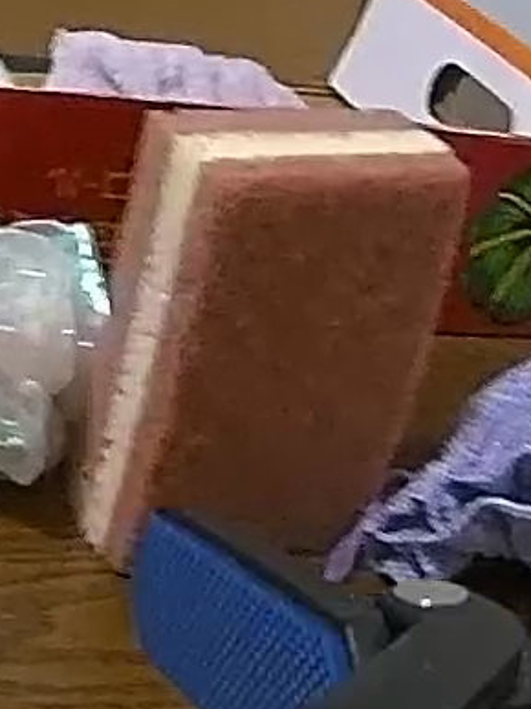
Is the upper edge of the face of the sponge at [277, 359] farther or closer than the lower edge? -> Closer.
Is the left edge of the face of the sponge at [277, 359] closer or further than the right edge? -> Closer.
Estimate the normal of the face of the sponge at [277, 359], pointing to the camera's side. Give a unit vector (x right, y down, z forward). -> [0.49, 0.49, -0.72]
